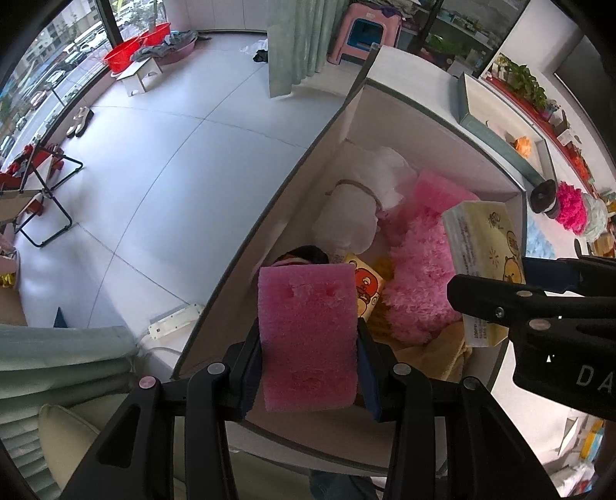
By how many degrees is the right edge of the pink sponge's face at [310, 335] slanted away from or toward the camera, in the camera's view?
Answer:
6 deg away from the camera
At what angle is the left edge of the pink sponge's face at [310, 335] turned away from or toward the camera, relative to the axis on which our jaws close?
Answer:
5 deg toward the camera
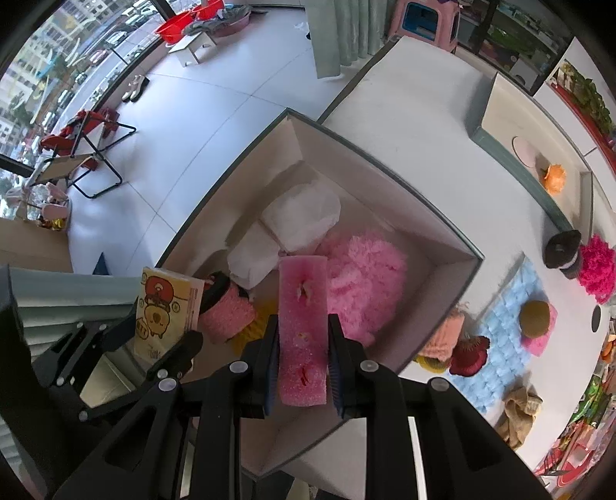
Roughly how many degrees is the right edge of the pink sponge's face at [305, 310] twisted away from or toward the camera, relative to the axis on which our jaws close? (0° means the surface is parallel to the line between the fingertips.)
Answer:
1 deg toward the camera
